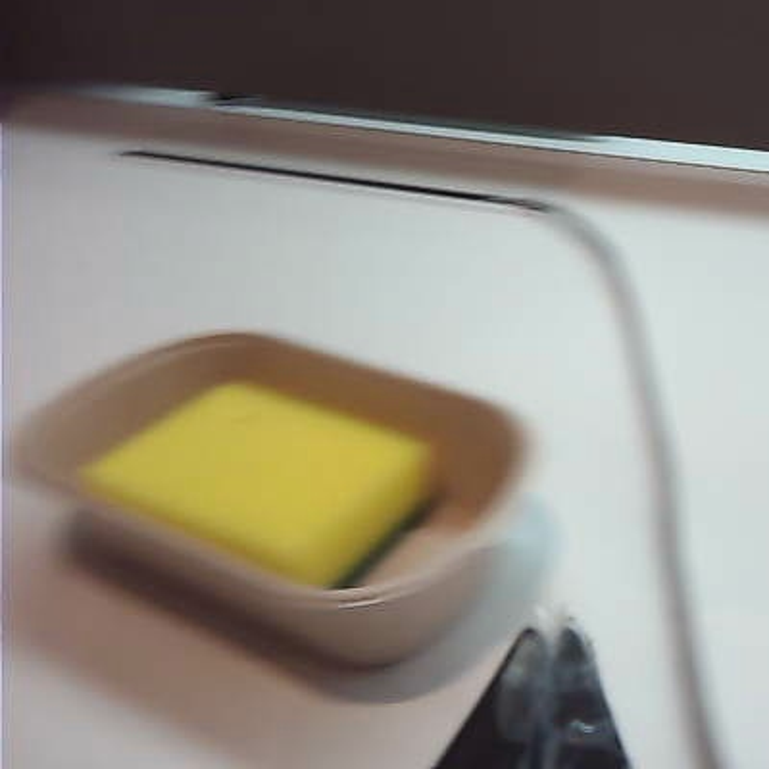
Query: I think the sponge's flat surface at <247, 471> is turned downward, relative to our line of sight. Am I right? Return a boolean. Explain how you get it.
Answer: Normal (right, down, forward): (-0.11, -0.84, -0.53)
Result: False
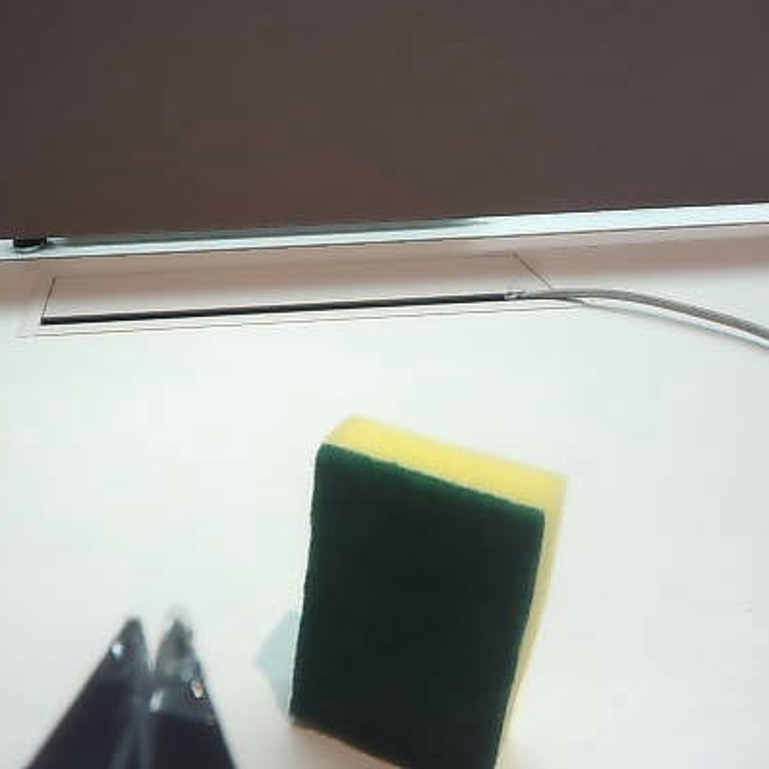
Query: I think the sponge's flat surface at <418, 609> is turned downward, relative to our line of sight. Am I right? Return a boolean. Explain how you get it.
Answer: Normal (right, down, forward): (-0.34, 0.29, -0.89)
Result: True
